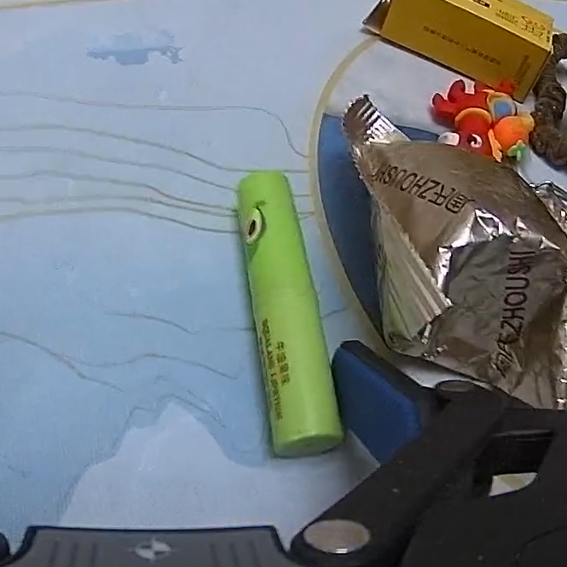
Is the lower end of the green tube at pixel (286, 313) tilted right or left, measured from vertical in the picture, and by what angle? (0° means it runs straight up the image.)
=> 11 degrees right
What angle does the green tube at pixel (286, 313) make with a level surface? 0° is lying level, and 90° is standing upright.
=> 0 degrees
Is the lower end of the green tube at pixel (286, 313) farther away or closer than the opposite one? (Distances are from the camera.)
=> closer
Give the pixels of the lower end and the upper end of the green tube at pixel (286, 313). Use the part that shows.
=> (311, 454) and (258, 172)
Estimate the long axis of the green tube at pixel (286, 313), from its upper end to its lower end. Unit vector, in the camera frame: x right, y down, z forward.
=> x=0.17, y=0.85, z=-0.50
